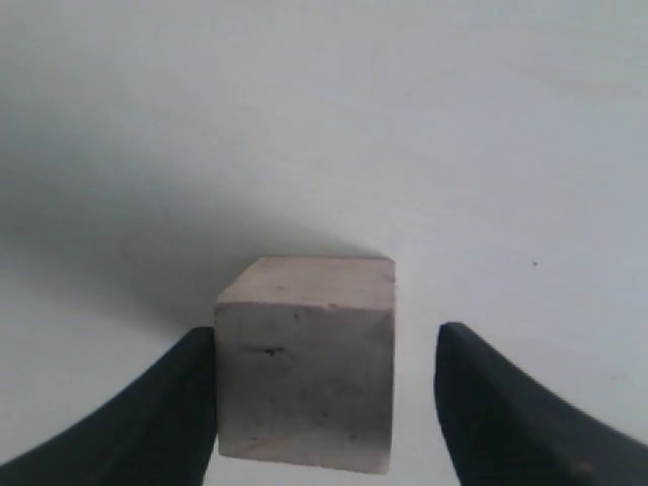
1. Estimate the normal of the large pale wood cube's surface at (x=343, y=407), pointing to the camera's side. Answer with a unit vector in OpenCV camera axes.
(-0.15, 0.29, -0.94)
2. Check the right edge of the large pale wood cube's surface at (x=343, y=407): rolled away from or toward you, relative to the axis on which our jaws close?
toward me
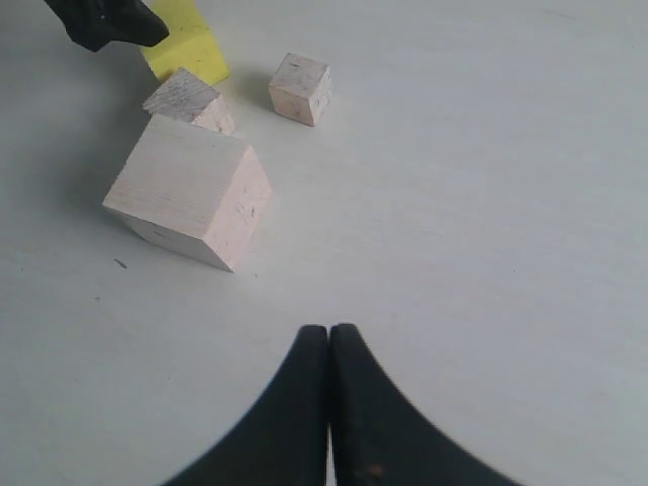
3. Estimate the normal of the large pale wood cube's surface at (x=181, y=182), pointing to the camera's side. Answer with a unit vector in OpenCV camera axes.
(-0.12, -0.29, -0.95)
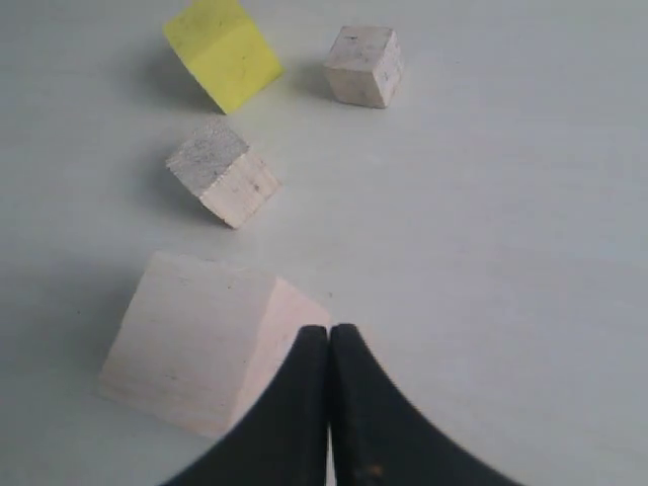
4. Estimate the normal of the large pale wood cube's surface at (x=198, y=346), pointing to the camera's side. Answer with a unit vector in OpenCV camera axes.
(-0.32, -0.35, -0.88)
